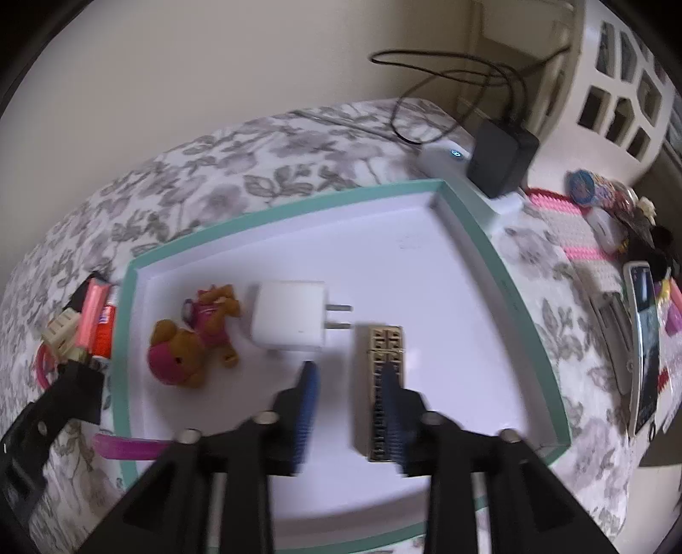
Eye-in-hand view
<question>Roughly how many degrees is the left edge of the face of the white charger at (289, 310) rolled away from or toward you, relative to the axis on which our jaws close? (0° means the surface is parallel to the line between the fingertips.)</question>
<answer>1° away.</answer>
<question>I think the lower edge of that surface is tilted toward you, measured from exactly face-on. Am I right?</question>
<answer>Yes.</answer>
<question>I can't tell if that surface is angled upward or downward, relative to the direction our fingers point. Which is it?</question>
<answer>Up.</answer>
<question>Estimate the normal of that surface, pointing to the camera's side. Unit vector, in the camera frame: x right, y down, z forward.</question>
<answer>(-0.03, -0.52, -0.85)</answer>
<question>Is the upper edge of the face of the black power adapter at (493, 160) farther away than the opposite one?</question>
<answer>No.</answer>
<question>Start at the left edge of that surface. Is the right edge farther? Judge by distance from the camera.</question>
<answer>No.</answer>
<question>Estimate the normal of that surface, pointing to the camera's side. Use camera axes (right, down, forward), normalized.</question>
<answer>(-0.87, 0.44, -0.21)</answer>
